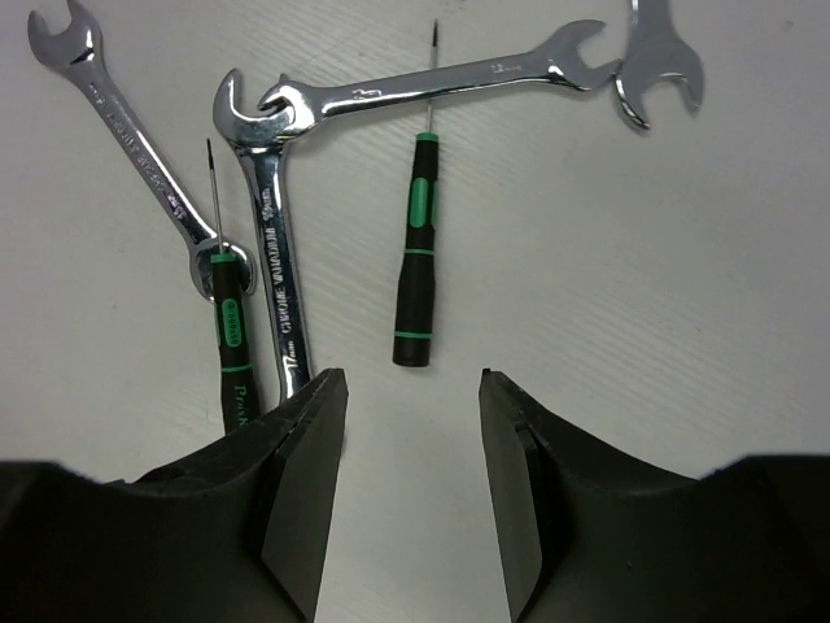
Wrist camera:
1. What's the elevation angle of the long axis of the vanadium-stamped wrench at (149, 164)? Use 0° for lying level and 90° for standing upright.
0°
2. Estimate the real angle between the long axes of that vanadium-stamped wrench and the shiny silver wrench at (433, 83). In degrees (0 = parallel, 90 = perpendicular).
66°
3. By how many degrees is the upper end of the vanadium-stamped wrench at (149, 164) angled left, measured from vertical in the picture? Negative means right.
34
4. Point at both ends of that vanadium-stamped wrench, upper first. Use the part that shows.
(44, 8) and (230, 286)
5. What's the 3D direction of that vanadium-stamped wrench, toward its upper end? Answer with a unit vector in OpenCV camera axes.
x=-0.55, y=-0.83, z=-0.03
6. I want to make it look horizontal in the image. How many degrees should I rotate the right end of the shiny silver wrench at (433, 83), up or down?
Turn it down by 10°
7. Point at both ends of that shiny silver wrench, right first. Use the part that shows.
(619, 49) and (260, 115)
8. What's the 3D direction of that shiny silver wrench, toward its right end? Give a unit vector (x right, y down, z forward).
x=0.99, y=-0.16, z=-0.05
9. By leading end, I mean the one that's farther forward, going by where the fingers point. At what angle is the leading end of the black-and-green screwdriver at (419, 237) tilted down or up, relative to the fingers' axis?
Up by 42°
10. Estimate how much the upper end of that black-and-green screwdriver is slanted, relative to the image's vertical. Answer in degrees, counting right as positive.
4
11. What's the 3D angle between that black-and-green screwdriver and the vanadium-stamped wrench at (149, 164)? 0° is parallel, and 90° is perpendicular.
38°
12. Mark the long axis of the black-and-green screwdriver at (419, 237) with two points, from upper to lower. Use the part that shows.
(429, 100) and (410, 366)
